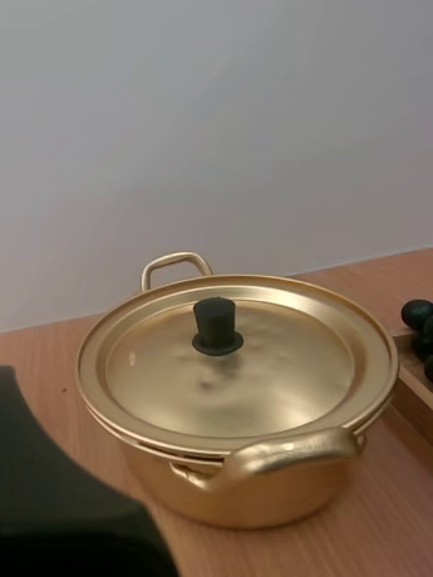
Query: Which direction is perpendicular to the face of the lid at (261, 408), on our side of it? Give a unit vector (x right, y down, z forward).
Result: (-0.08, -0.87, -0.49)
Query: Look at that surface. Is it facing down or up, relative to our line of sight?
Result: Up.
